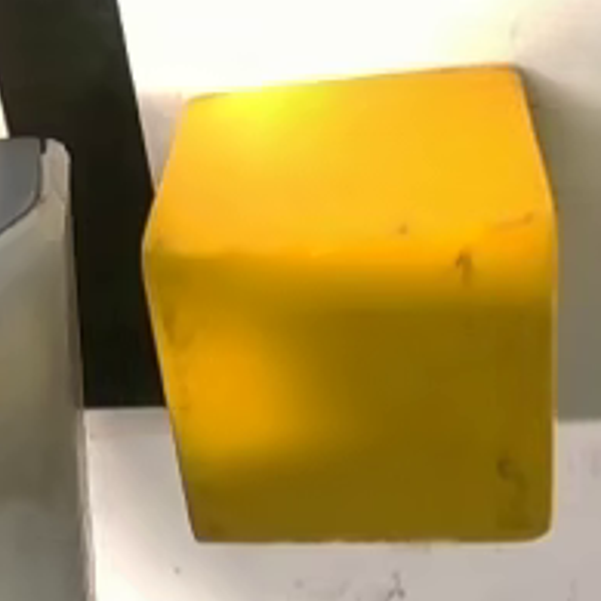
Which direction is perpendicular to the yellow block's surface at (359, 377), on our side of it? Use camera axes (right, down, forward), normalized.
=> x=-0.06, y=0.53, z=-0.85
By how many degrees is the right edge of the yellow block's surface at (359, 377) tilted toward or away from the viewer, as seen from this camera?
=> toward the viewer by 2°
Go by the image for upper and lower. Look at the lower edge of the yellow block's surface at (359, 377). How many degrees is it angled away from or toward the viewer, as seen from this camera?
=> away from the viewer by 35°
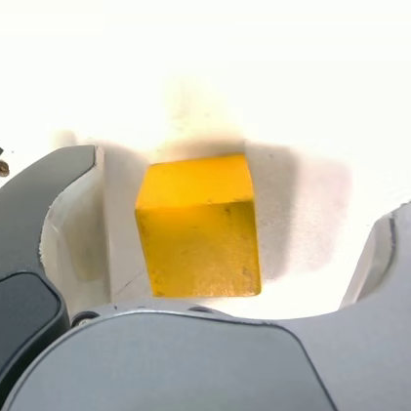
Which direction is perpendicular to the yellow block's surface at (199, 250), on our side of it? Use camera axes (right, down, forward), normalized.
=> x=0.02, y=0.45, z=-0.89
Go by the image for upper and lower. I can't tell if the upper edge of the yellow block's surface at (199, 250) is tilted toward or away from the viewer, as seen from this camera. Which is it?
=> toward the viewer
